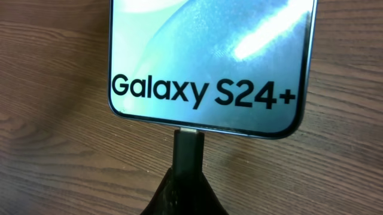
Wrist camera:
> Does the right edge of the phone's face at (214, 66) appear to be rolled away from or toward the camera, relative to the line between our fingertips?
Toward the camera
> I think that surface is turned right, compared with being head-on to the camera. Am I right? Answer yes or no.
No
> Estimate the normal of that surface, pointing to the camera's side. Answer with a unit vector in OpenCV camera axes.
x=-0.29, y=0.08, z=-0.96
